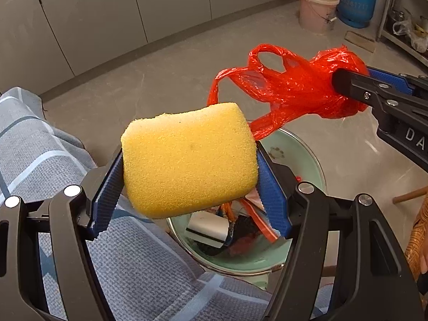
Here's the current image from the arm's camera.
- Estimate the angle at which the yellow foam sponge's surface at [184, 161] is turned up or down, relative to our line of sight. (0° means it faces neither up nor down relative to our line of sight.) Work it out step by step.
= Normal (right, down, forward): (0.12, -0.29, -0.95)
Result: up by 17°
